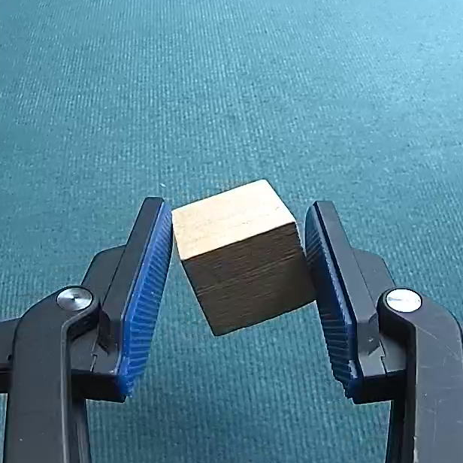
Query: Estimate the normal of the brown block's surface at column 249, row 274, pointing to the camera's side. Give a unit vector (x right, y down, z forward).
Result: [0.19, 0.48, -0.86]
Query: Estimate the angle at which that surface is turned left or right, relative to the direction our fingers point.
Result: 11° right.
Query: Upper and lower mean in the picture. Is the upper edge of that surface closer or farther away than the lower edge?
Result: Closer.
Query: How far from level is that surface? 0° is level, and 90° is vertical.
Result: 58°.
